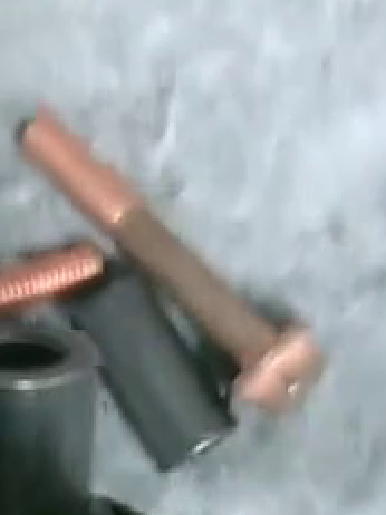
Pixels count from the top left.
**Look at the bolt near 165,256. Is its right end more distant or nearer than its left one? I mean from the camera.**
Nearer

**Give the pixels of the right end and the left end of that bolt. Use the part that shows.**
307,391 and 25,123

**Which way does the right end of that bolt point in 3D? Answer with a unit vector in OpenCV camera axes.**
[0.70, 0.66, -0.28]

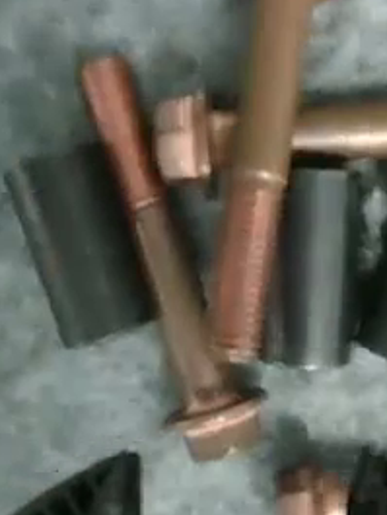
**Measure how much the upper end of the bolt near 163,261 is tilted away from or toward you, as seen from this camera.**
2 degrees away

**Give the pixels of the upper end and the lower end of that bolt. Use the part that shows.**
98,57 and 224,456

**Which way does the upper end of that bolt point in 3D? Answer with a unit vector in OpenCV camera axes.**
[-0.30, -0.95, 0.02]

